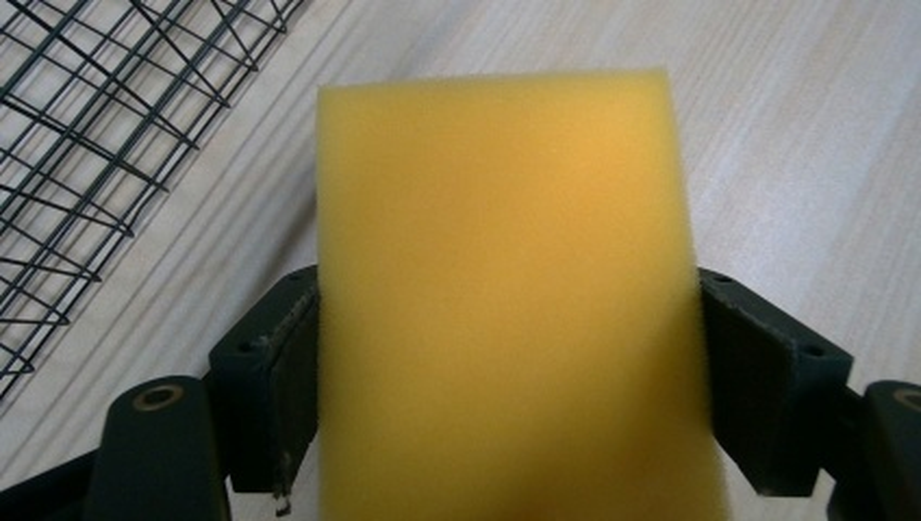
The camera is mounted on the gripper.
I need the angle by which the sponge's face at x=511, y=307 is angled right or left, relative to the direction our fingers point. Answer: 0°
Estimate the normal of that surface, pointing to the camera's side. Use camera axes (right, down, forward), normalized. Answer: x=-0.01, y=-0.13, z=-0.99
